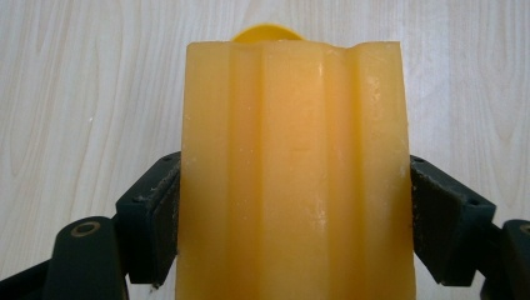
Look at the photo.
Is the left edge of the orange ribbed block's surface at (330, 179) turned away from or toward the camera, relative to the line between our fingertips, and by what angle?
Toward by 5 degrees.

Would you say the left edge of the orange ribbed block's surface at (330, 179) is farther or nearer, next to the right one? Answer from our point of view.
Nearer.

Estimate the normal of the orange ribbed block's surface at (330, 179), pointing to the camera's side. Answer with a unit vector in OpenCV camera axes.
x=0.09, y=-0.09, z=-0.99

